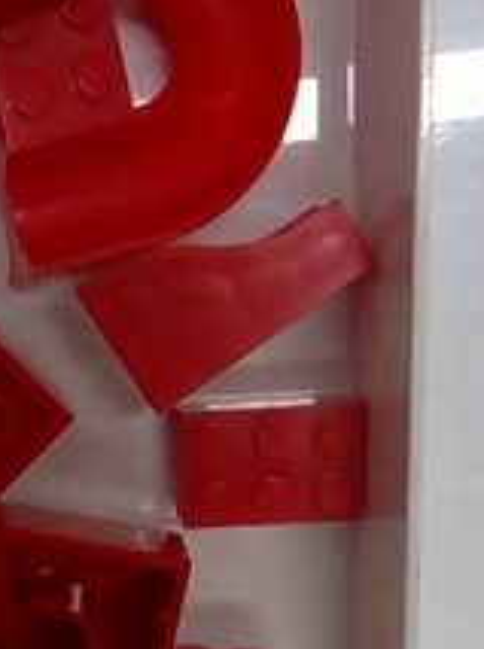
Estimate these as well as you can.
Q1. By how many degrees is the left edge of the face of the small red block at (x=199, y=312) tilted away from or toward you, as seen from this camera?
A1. Toward me by 5°.

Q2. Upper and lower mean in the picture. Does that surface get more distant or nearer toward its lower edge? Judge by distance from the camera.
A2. More distant.

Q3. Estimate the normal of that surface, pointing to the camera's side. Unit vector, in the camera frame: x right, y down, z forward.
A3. (0.12, 0.15, -0.98)

